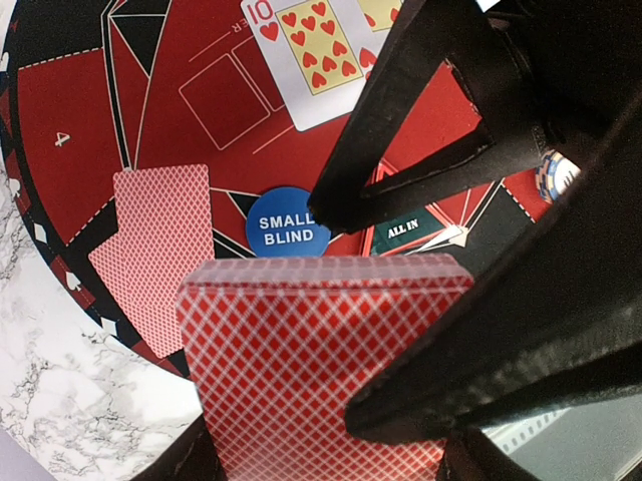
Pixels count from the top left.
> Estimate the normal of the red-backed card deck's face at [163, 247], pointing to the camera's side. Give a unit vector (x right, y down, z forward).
x=0.06, y=0.25, z=-0.97
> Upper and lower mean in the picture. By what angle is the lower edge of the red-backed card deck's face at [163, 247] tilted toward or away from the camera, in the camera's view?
17° away
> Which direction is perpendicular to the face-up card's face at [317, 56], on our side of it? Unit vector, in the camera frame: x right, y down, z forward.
x=0.06, y=0.25, z=-0.97
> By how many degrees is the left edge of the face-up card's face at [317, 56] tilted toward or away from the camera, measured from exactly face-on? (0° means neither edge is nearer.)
3° toward
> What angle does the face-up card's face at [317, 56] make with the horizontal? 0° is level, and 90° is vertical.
1°
